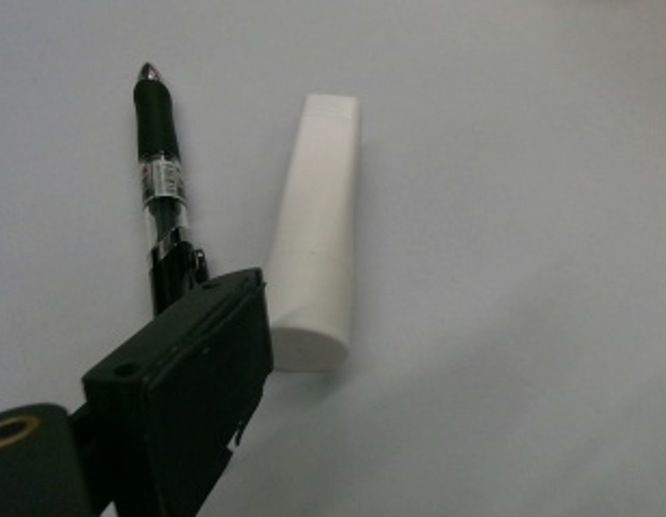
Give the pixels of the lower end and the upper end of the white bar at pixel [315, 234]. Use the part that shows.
[300, 372] and [330, 93]
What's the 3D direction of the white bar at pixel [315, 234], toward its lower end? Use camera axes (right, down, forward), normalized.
[-0.06, 0.82, -0.57]
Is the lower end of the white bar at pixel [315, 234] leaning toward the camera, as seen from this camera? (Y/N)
Y
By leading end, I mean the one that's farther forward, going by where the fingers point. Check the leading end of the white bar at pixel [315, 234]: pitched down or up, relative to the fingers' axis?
Up
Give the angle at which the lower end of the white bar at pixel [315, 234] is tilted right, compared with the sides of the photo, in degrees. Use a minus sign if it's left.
-6
